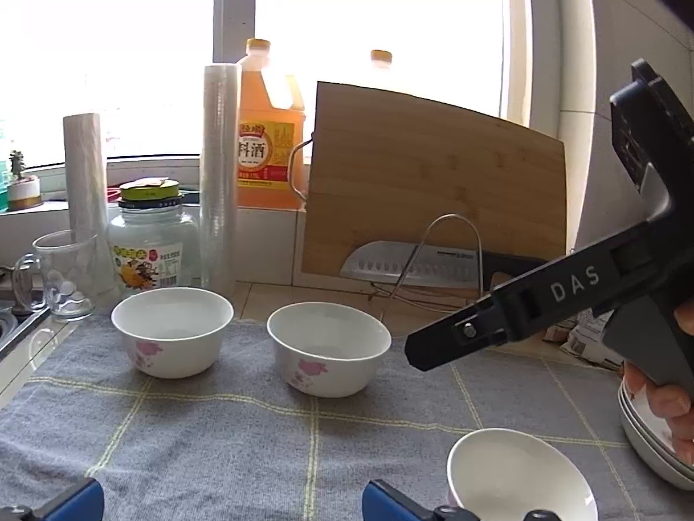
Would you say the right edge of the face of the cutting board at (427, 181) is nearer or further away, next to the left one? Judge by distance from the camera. Further away
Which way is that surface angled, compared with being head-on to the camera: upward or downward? Upward
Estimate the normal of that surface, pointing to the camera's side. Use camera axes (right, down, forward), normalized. x=0.11, y=-0.09, z=-0.99
